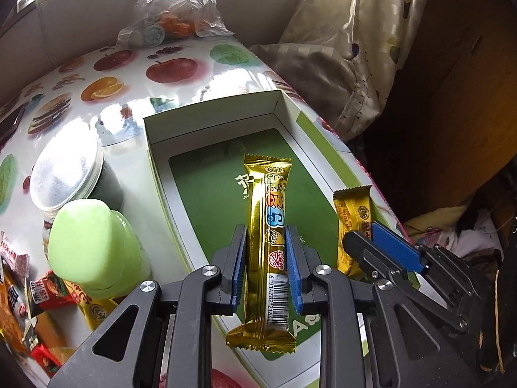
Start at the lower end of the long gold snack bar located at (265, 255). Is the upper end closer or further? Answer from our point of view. Further.
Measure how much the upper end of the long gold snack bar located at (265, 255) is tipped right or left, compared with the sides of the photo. 1° left.
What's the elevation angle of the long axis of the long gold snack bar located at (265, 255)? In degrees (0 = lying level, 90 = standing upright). 1°.
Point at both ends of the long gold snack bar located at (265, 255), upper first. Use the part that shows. (264, 155) and (267, 353)
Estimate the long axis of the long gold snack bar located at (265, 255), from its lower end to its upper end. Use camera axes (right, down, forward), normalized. (0.00, -0.89, 0.45)
